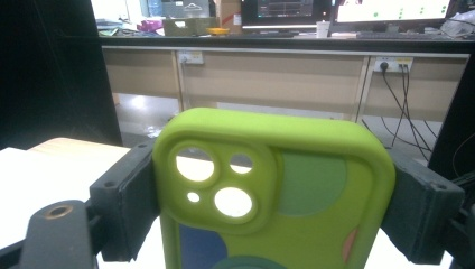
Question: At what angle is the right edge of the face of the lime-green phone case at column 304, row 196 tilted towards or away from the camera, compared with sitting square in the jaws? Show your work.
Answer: Normal (right, down, forward): (-0.12, 0.30, -0.95)
Line between the fingertips: (1.00, 0.01, 0.01)
Result: Towards by 7°

